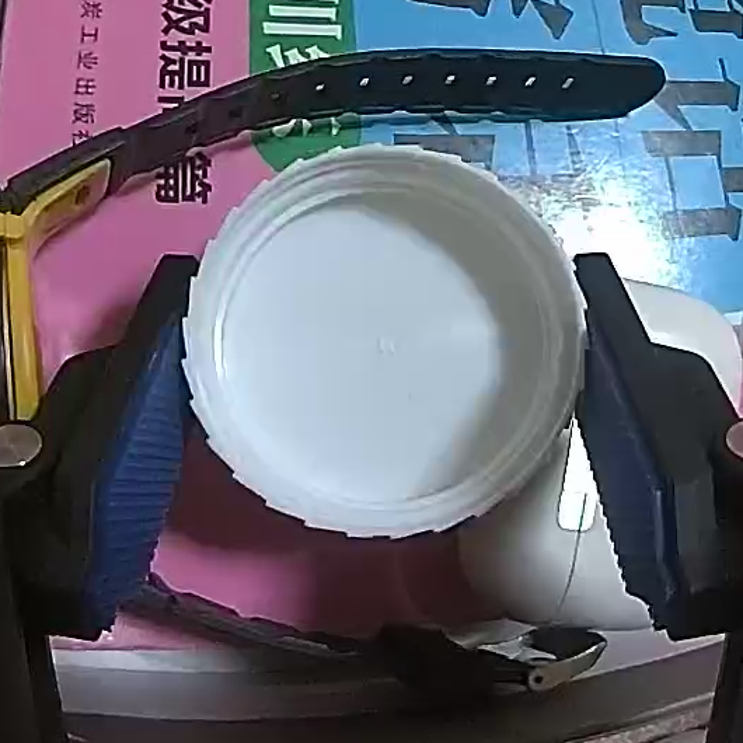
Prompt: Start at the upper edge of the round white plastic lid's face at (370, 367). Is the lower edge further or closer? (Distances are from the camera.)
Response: Closer.

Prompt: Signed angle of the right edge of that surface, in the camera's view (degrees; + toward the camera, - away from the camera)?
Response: -6

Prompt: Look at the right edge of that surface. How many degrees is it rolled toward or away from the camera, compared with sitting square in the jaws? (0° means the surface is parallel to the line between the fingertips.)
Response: Away from the camera by 7°.

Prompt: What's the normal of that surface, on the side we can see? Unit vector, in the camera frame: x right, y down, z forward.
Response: [0.11, -0.16, -0.98]

